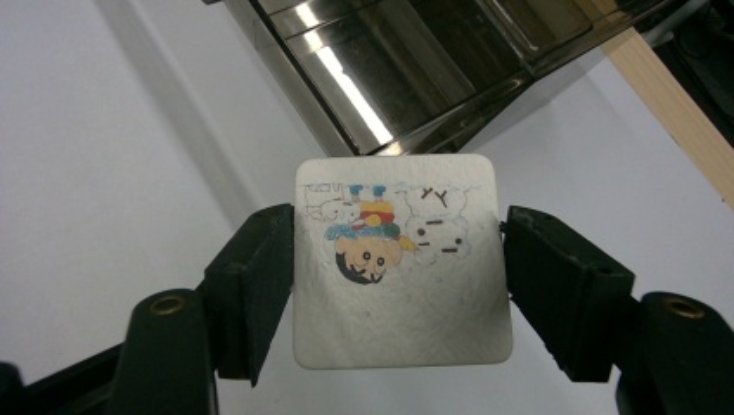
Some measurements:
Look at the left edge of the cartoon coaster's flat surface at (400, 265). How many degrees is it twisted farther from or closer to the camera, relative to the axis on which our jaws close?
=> Farther by 1°.
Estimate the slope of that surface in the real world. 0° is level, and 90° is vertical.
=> 15°.
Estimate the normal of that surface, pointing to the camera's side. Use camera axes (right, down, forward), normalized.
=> x=0.00, y=-0.18, z=-0.98
